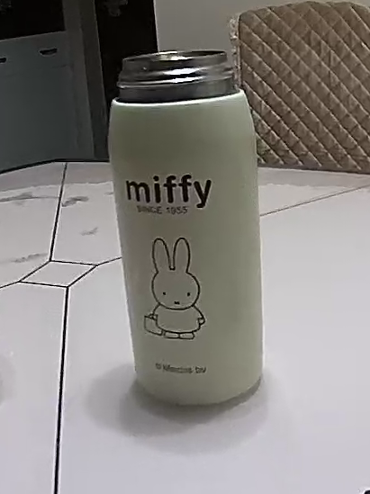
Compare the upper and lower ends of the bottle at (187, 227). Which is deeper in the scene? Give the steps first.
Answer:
Ends: lower (200, 404); upper (171, 52)
Axis, upper to lower (right, down, forward): (0.08, 0.94, 0.32)
Result: The lower end
